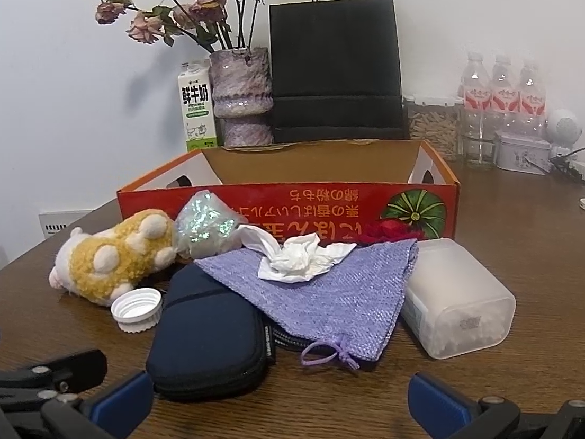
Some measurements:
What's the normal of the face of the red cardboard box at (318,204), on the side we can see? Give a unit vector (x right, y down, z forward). x=-0.17, y=0.37, z=-0.91
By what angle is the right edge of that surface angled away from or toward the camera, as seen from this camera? 7 deg toward
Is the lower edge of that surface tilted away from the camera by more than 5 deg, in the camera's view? yes
